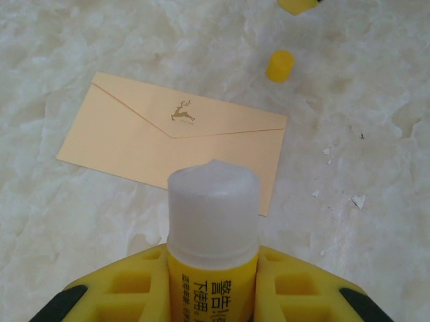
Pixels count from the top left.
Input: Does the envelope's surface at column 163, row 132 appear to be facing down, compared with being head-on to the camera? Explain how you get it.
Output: Normal (right, down, forward): x=0.01, y=-0.31, z=-0.95
Result: no
